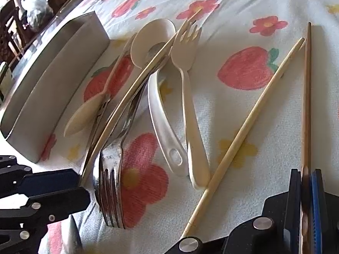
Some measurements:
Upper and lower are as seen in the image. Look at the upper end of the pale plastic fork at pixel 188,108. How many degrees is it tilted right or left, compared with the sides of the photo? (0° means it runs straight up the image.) 7° left
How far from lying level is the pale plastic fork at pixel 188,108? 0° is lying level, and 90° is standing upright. 0°
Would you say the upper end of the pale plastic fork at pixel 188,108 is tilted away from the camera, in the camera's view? yes
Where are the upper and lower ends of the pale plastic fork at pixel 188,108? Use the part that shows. 182,26 and 204,189
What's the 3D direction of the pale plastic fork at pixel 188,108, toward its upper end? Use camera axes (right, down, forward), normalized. x=-0.06, y=-0.77, z=0.64
